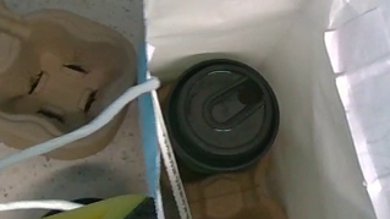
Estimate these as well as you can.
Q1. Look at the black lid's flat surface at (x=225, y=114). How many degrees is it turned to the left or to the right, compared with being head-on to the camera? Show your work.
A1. Normal (right, down, forward): [0.15, -0.27, -0.95]
Result: 13 degrees to the right

